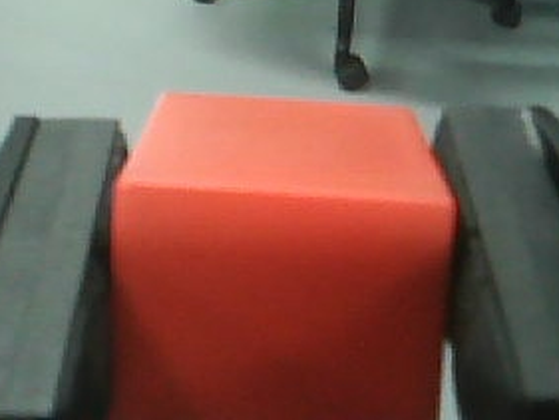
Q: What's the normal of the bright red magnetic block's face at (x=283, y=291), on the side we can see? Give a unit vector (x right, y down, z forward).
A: (0.02, 0.48, -0.88)
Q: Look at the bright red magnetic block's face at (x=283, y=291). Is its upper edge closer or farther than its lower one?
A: closer
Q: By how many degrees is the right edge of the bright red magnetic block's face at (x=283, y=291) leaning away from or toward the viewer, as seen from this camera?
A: 1 deg away
